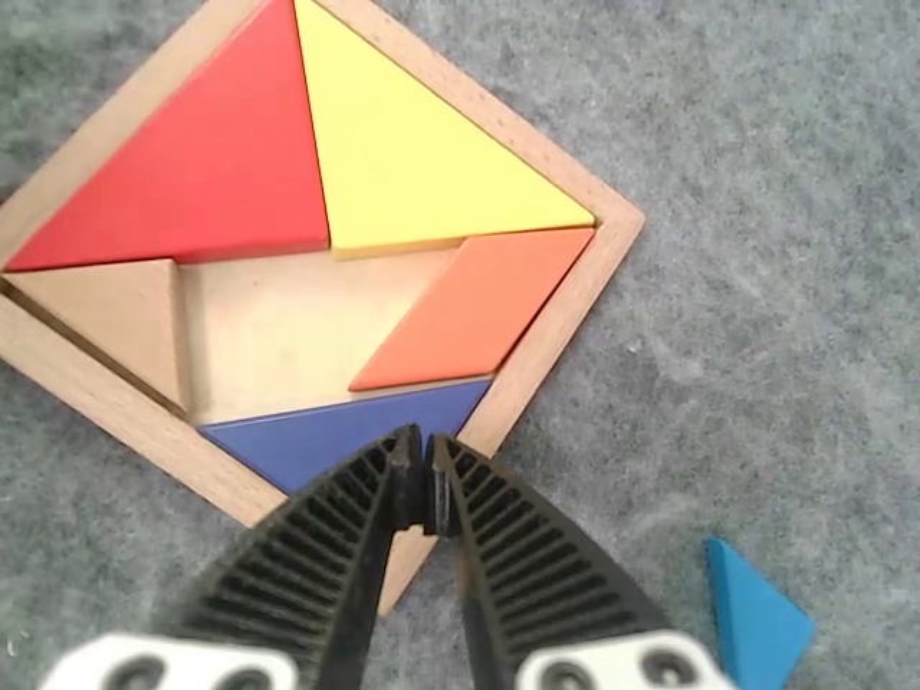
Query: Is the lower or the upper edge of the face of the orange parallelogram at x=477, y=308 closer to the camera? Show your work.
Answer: Normal (right, down, forward): x=0.18, y=-0.17, z=-0.97
Result: The lower edge.
